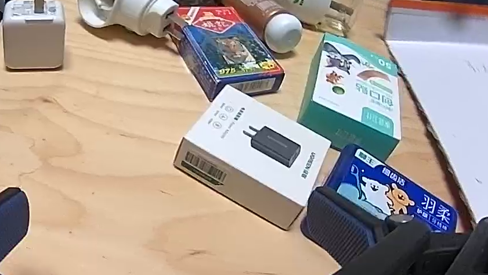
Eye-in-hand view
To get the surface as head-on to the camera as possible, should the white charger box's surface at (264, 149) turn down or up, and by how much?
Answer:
Turn it 39 deg down
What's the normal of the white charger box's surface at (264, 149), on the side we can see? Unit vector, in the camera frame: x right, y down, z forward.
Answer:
x=0.33, y=-0.60, z=-0.73
